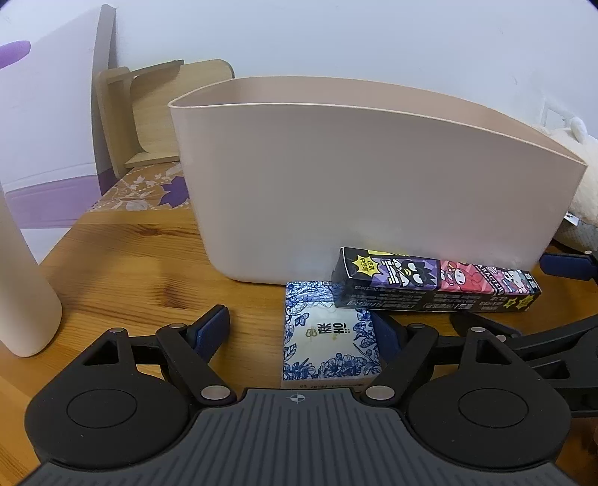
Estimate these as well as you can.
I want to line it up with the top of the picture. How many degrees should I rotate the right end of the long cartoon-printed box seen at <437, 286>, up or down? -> turn it 5° up
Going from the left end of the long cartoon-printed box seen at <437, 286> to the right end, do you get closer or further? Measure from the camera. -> further
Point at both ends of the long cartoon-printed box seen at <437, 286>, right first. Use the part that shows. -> <540, 293> and <332, 276>
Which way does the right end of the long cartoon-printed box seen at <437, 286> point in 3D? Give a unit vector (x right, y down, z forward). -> x=0.98, y=0.13, z=0.12
